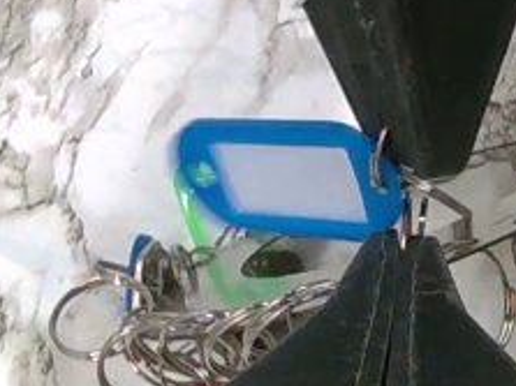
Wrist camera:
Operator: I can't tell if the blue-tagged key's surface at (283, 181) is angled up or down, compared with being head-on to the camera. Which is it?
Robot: down
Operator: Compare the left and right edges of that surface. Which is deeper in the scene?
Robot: the left edge
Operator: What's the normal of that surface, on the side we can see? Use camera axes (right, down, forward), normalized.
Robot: (-0.59, 0.55, -0.59)
